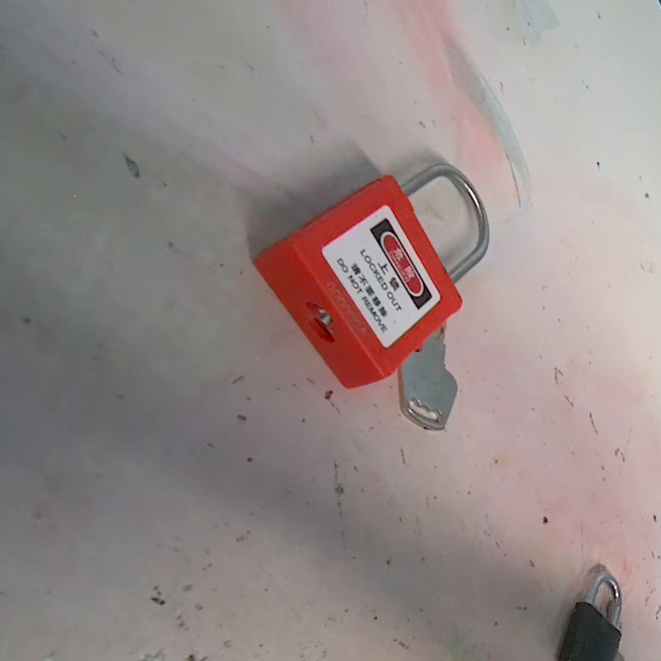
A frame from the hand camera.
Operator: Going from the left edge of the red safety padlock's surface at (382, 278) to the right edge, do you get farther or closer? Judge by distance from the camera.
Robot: farther
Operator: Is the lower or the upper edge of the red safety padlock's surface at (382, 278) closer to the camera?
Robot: the lower edge
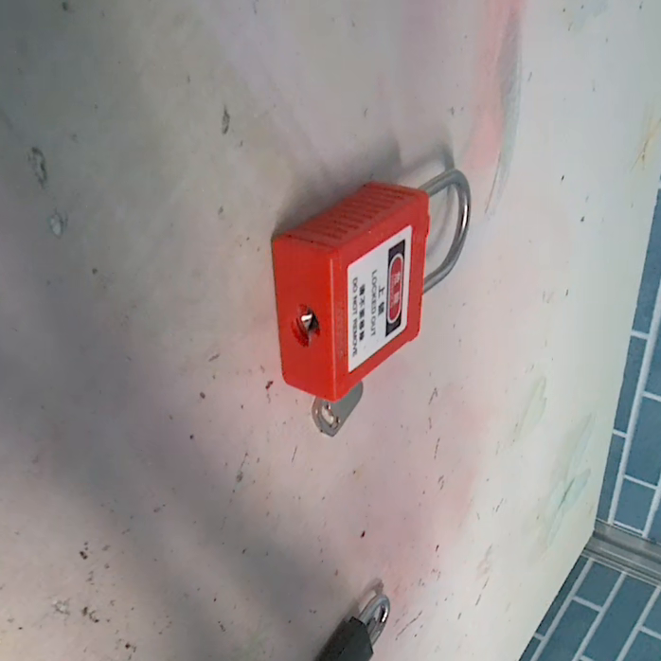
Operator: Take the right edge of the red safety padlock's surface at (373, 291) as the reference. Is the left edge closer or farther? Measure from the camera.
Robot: closer
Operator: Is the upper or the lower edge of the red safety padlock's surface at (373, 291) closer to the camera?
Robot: the upper edge
